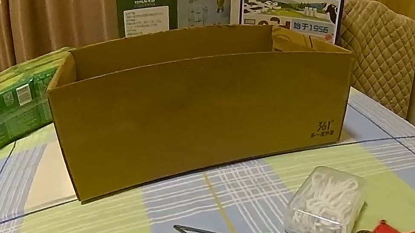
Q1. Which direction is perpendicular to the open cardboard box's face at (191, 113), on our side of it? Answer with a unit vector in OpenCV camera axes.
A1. (0.31, 0.40, -0.86)

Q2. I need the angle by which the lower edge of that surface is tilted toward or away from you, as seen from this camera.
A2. 24° away.

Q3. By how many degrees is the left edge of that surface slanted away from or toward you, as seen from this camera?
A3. 17° toward.

